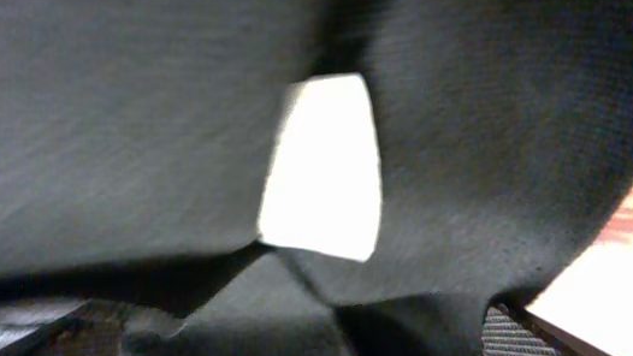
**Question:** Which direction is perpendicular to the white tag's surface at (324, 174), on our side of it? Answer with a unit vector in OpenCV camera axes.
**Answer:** (-0.07, 0.54, -0.84)

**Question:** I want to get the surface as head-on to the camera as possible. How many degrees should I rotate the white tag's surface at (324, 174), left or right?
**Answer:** Turn it right by 4°

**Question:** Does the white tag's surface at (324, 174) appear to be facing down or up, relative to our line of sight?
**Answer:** Down

